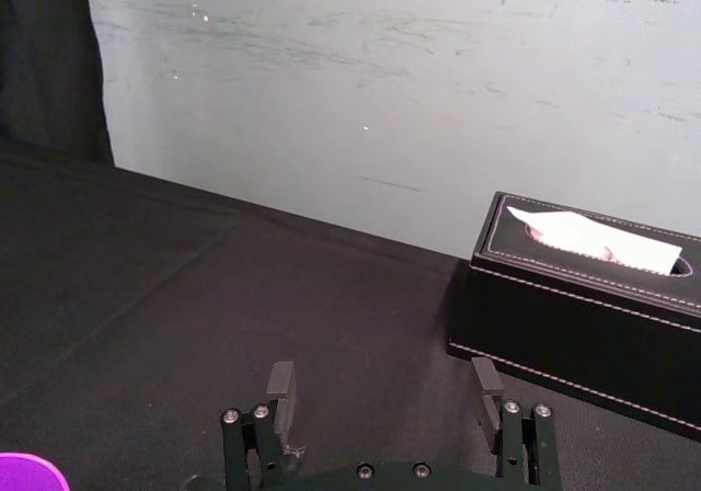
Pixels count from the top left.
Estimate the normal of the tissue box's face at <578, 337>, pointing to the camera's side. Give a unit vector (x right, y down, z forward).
[-0.41, 0.47, -0.78]

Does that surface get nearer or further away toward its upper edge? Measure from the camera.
nearer

